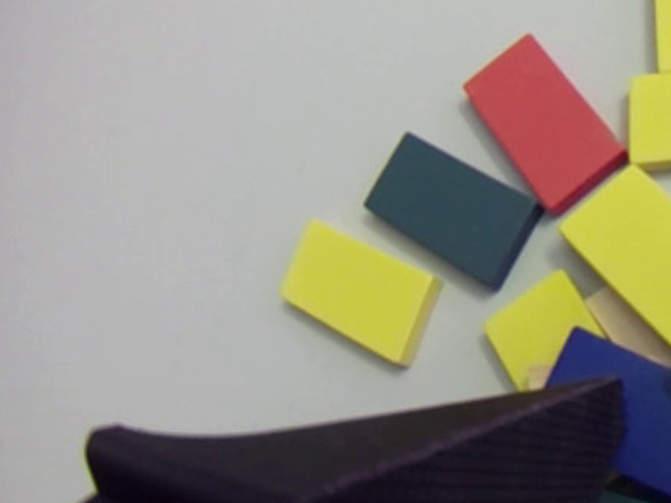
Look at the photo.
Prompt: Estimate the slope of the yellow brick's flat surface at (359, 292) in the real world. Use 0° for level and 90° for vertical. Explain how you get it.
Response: Normal (right, down, forward): [-0.58, -0.27, -0.77]
Up: [-0.59, -0.26, -0.76]
Result: 1 deg

